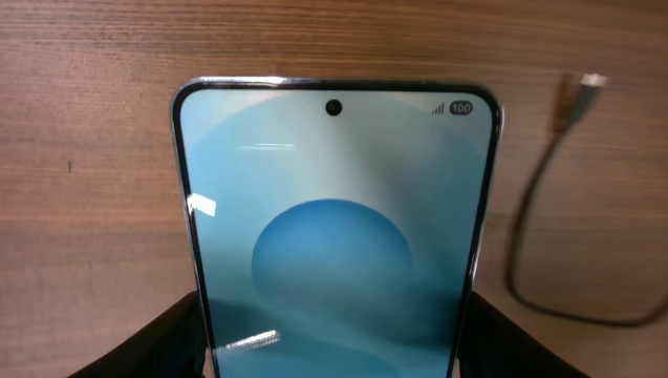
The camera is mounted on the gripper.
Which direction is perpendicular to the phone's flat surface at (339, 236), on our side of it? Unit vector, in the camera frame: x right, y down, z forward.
x=-0.02, y=0.32, z=-0.95
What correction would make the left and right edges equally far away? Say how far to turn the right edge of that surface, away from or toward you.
0 deg
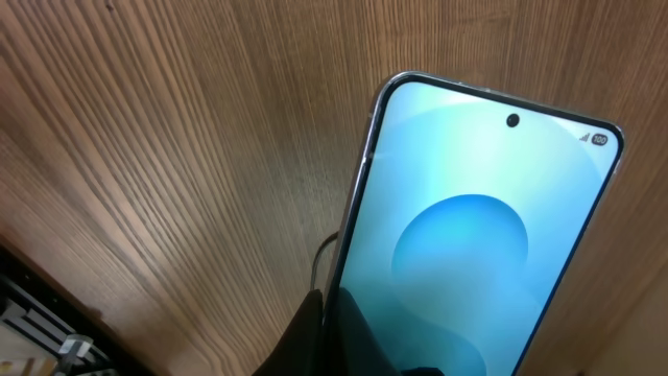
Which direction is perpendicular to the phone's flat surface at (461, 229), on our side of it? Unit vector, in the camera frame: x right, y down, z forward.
x=0.15, y=0.30, z=-0.94
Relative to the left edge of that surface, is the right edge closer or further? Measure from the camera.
Further
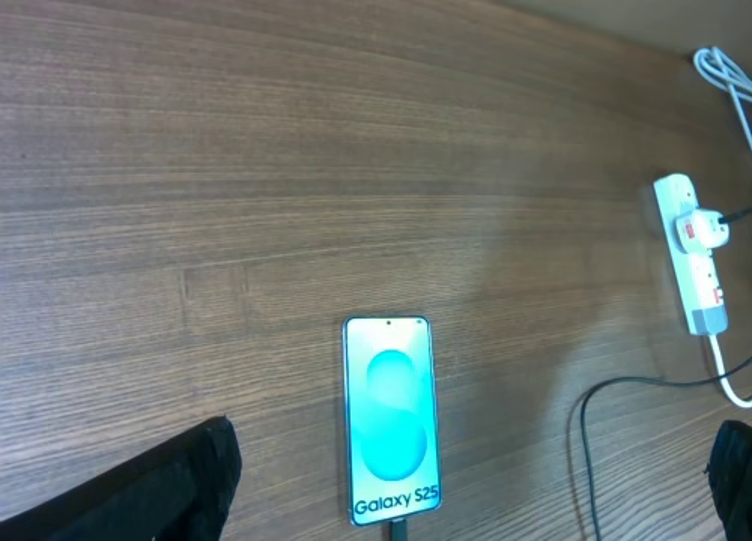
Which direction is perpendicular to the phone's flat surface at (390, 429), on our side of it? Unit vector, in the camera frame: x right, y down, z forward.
x=0.34, y=-0.24, z=-0.91
